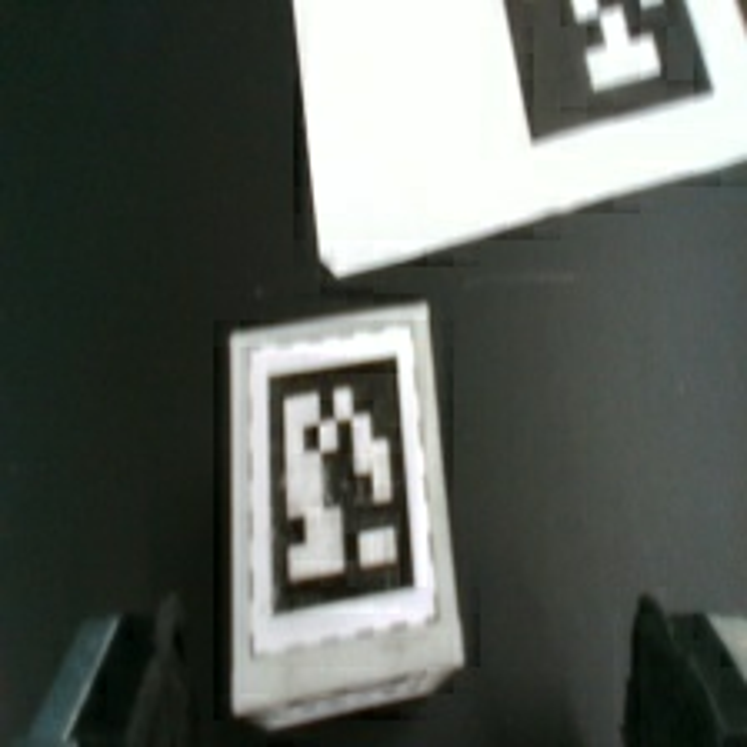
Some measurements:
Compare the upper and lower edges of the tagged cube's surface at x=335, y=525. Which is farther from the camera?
upper
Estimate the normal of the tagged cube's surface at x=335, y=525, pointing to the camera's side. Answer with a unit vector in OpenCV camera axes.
(0.04, -0.40, -0.91)
